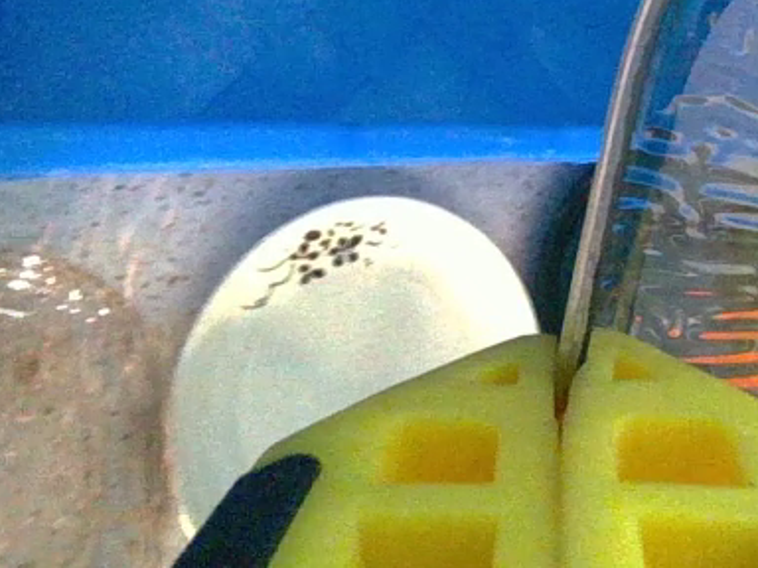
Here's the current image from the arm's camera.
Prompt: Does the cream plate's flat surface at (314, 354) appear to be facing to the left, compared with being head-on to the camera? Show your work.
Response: Normal (right, down, forward): x=0.42, y=0.09, z=-0.90
Result: No.

